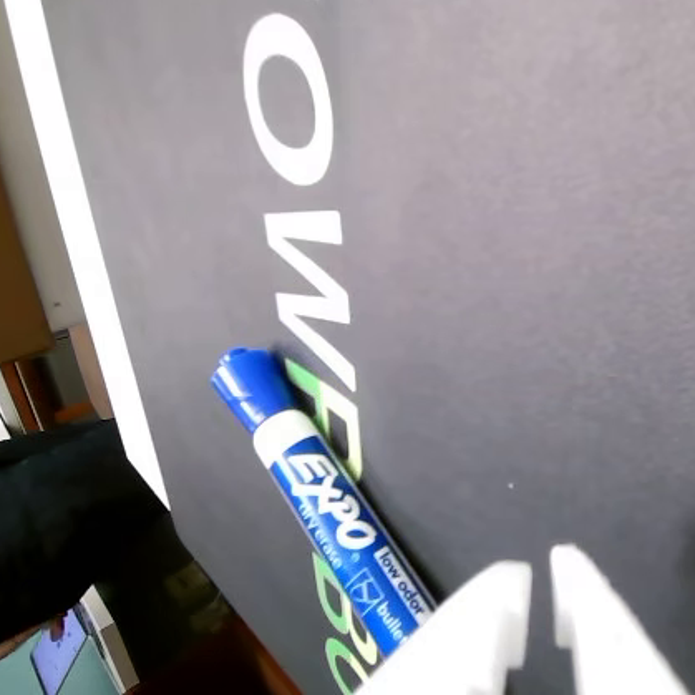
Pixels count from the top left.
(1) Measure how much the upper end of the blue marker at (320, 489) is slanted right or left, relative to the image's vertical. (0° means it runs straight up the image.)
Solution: Left by 32°.
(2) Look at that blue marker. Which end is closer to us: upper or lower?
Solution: Lower.
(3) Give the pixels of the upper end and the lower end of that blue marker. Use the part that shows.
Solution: (232, 350) and (411, 635)
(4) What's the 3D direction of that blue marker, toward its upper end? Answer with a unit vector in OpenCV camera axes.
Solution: x=-0.51, y=-0.74, z=0.43
